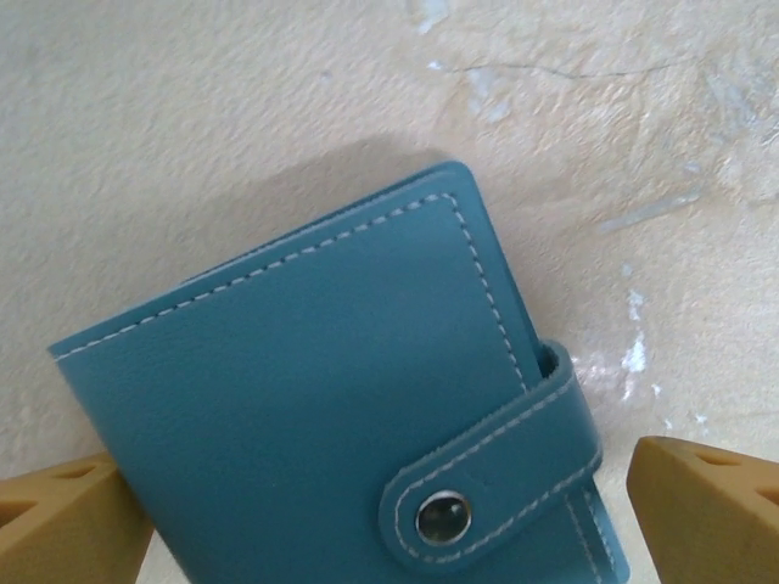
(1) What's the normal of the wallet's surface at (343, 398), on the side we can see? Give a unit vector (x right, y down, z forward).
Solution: (0.13, 0.08, -0.99)
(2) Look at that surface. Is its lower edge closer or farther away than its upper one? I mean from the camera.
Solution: farther away
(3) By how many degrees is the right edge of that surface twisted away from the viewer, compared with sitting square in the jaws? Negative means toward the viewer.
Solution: 7
